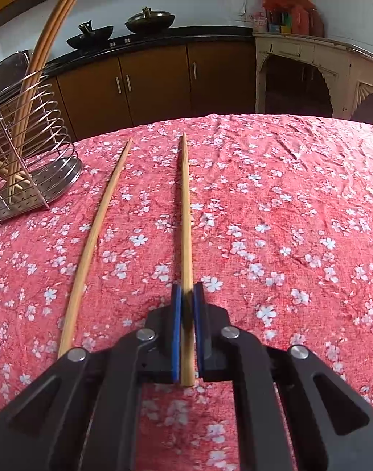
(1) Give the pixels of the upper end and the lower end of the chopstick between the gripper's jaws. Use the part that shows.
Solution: (184, 132) and (188, 386)
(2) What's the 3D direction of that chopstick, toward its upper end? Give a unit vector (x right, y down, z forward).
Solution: (-0.01, -0.75, 0.66)
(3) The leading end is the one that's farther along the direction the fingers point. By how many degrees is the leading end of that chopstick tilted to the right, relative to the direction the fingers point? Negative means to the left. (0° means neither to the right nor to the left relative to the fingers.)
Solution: -1
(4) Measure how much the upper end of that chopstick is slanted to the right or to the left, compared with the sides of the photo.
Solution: 1 degree left
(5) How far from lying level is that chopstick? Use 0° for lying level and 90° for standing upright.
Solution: 1 degree
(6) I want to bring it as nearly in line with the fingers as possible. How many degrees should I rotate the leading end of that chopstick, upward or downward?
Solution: Turn it 34 degrees down
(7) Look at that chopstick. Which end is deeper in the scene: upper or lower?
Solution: Upper
